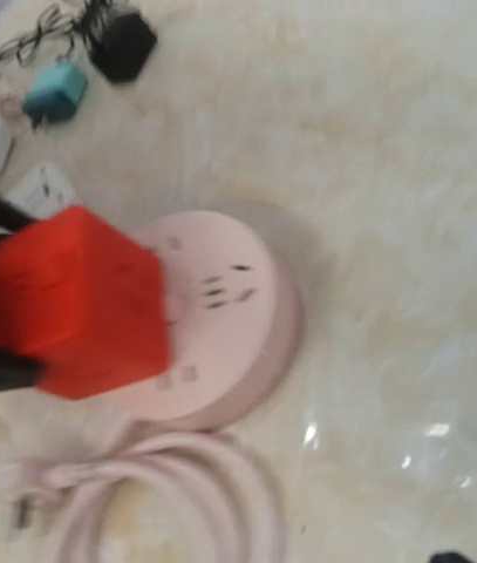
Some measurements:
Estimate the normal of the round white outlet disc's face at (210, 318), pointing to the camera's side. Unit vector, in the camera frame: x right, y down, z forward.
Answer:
[-0.42, -0.40, -0.81]
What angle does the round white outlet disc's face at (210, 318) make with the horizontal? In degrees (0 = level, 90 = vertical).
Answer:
5 degrees
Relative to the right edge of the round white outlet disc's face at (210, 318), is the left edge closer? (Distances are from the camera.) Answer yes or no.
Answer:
no
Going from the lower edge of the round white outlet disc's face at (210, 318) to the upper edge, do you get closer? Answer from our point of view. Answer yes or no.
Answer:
no
